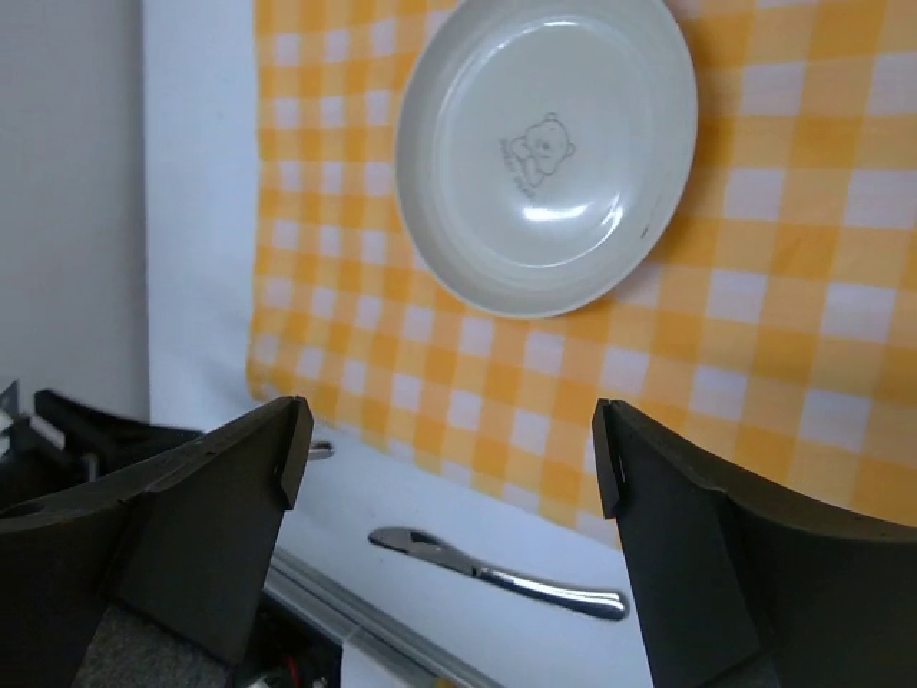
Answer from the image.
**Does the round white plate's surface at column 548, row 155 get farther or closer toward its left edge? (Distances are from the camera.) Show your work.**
Normal (right, down, forward): x=-0.61, y=0.11, z=-0.78
Result: Farther.

